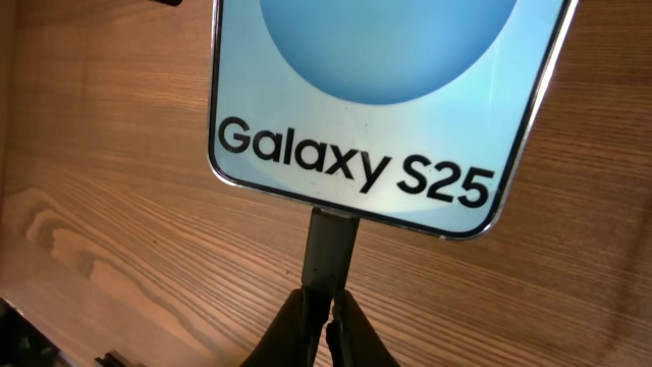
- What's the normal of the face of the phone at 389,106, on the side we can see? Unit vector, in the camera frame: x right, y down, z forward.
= [-0.23, 0.21, -0.95]
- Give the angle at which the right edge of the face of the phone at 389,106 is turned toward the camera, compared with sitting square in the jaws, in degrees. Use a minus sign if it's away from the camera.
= 13
